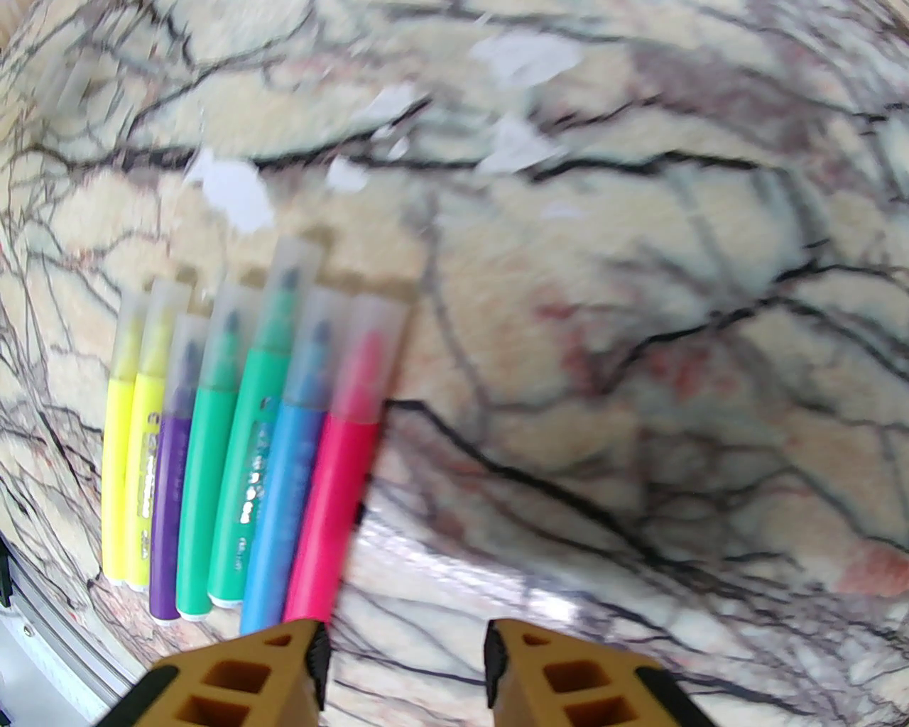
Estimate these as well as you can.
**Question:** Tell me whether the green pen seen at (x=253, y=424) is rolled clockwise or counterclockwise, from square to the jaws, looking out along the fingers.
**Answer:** CW.

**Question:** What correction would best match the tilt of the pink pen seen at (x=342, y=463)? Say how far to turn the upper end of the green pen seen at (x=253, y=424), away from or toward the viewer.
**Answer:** Turn it toward the viewer by 2°.

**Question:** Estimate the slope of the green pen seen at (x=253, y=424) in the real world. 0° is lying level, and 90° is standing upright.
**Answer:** 3°.

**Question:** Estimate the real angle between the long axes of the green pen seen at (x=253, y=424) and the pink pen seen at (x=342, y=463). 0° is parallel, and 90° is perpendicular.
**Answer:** 2°.

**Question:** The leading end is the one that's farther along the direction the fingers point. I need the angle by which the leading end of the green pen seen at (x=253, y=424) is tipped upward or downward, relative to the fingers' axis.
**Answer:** Up by 64°.

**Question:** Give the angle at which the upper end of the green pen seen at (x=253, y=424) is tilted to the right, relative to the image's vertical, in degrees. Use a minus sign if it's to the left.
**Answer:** 11

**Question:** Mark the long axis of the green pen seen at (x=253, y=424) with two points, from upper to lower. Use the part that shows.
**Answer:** (x=298, y=239) and (x=226, y=607)

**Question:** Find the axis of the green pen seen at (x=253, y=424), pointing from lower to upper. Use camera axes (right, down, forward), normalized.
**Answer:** x=0.24, y=-0.97, z=0.01

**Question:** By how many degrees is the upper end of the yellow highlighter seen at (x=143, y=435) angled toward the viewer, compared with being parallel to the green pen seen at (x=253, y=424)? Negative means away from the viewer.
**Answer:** 1

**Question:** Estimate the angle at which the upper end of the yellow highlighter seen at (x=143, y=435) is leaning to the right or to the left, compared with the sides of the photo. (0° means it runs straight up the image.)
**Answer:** Right by 6°.

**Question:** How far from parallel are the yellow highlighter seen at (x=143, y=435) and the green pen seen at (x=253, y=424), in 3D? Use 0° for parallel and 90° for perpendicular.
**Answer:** 2°.

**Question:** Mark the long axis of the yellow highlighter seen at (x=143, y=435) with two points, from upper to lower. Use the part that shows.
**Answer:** (x=170, y=280) and (x=137, y=590)

